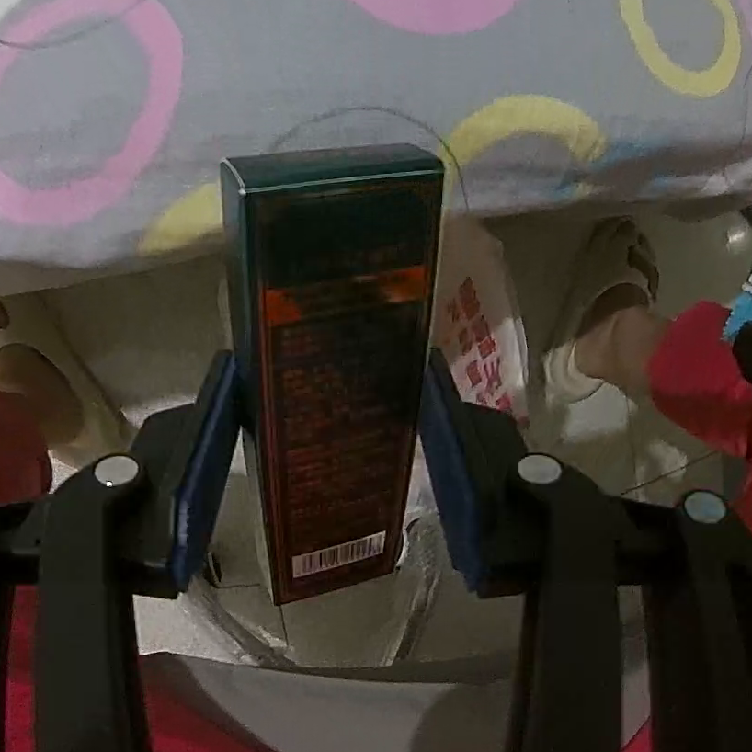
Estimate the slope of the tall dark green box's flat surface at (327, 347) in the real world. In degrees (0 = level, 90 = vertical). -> 38°.
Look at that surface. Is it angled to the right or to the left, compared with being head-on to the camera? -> Right.
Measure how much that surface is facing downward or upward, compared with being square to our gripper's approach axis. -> 5° down.
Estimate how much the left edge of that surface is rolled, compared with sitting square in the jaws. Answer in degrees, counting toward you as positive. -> 17
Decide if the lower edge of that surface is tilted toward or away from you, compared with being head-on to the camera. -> Away.
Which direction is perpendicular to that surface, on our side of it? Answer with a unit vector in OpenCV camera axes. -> [0.37, 0.56, -0.74]
